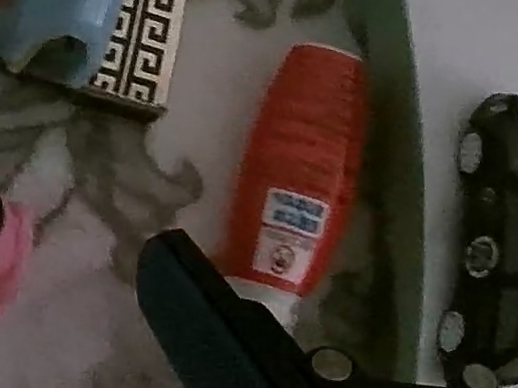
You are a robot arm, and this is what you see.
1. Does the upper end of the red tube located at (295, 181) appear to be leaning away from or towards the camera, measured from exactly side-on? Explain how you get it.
Ends: upper (326, 46); lower (250, 313)
Axis, lower to upper (right, down, forward): x=0.29, y=-0.94, z=0.19
Result: Away from the camera.
